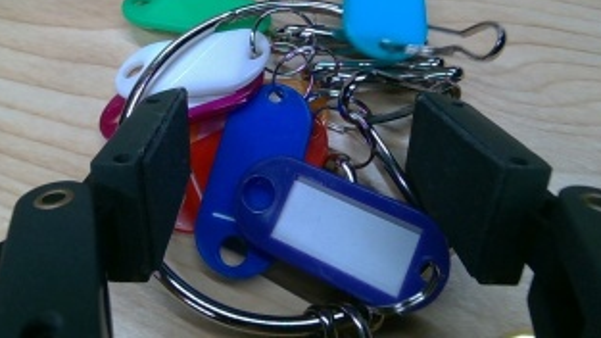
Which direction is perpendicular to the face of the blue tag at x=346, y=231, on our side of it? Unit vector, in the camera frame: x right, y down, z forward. (-0.02, -0.23, -0.97)
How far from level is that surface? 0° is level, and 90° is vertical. 4 degrees
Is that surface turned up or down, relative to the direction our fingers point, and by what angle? 40 degrees up
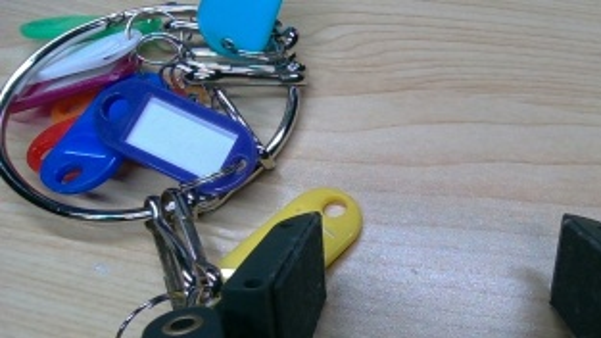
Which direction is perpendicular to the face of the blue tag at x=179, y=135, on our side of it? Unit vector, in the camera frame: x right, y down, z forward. (-0.26, -0.30, -0.92)
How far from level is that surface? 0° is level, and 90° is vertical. 18 degrees
